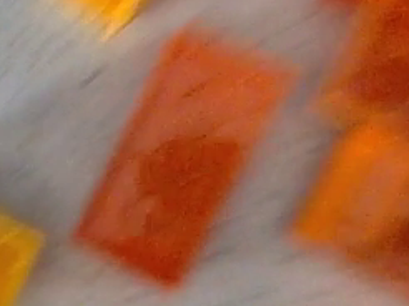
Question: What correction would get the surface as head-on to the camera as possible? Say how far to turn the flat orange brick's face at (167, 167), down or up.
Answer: Turn it 3 degrees down.

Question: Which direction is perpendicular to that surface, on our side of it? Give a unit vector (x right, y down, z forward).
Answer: [0.01, -0.07, -1.00]

